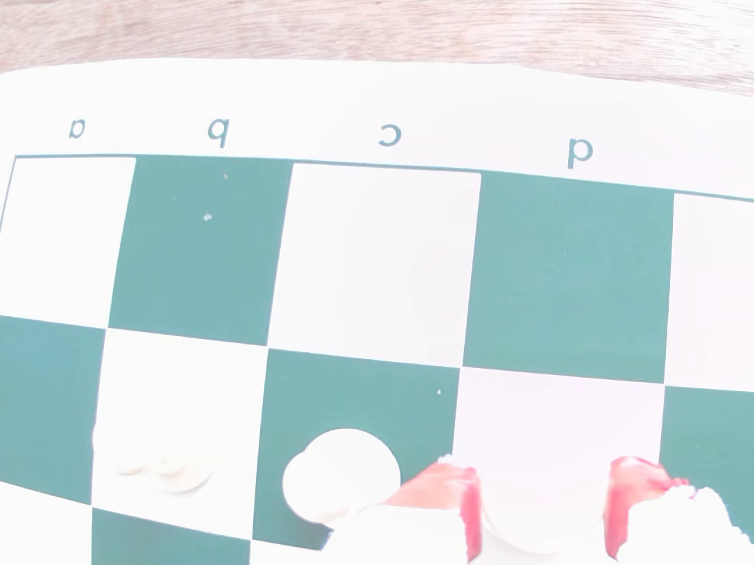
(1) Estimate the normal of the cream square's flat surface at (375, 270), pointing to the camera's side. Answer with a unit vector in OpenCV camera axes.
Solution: [-0.16, -0.19, -0.97]
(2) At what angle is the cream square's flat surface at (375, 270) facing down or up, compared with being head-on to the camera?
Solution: up by 12°
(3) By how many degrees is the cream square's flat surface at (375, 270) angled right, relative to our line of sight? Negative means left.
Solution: -10
